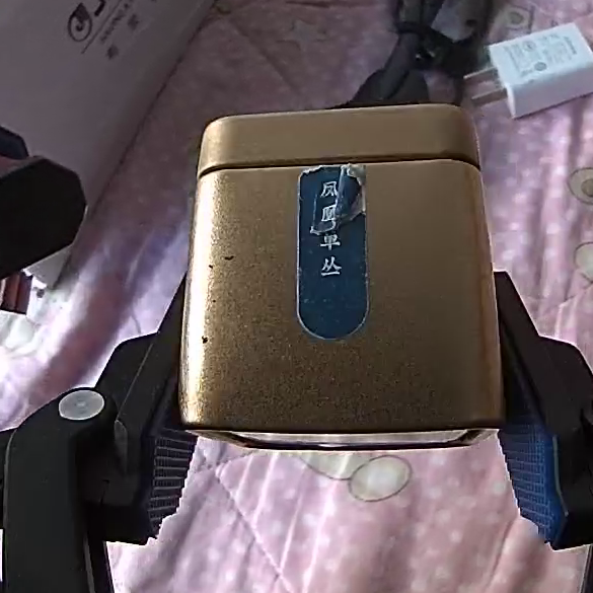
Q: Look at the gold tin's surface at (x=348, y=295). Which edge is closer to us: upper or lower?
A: the lower edge
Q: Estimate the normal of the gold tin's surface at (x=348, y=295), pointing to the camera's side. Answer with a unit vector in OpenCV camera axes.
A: x=-0.20, y=-0.23, z=-0.95
